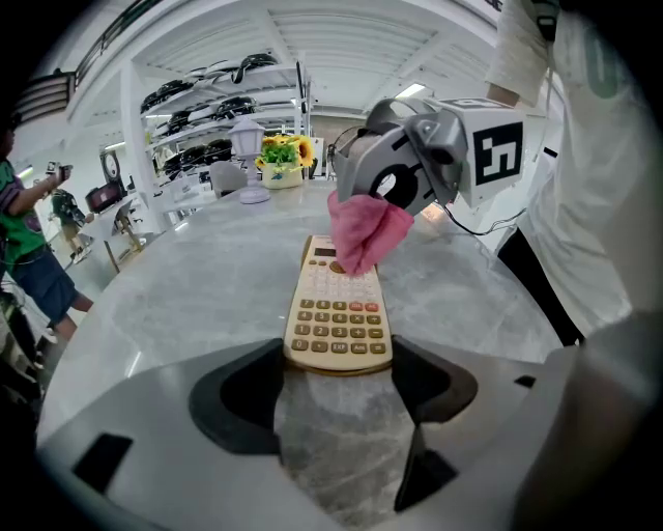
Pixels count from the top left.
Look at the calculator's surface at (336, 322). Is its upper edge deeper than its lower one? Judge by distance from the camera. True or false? True.
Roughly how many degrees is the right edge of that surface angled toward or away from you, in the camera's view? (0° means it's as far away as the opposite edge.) Away from me by 5°.
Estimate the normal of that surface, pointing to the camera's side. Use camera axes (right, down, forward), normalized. (0.06, -0.75, -0.66)
